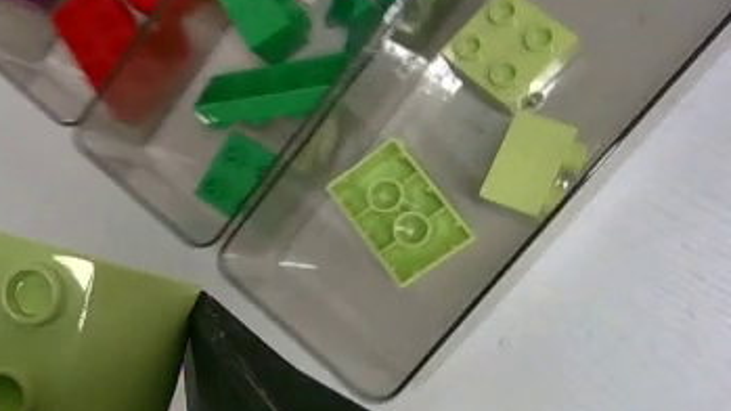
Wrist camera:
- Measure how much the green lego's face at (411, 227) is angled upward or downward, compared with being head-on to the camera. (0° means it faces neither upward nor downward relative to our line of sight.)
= up by 12°
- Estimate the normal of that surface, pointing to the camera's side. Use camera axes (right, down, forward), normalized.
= (-0.18, -0.22, -0.96)
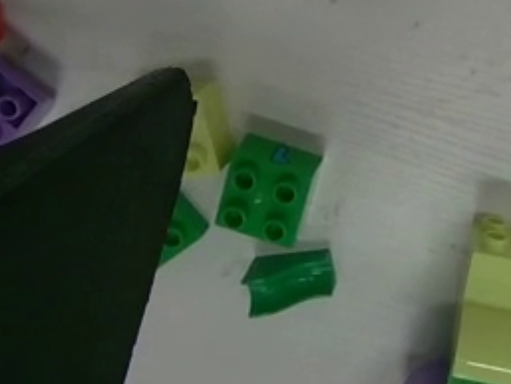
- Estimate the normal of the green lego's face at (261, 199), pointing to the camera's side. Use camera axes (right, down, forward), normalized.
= (-0.26, 0.37, -0.89)
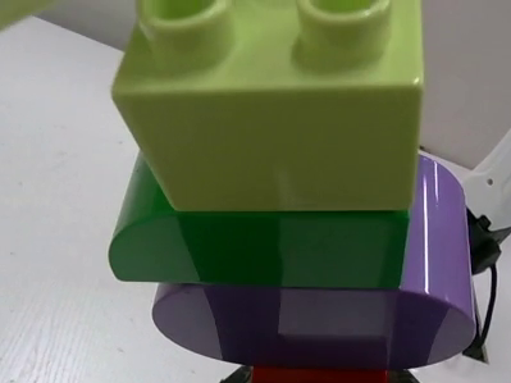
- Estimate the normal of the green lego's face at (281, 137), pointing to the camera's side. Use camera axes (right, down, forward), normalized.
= (-0.10, 0.74, -0.66)
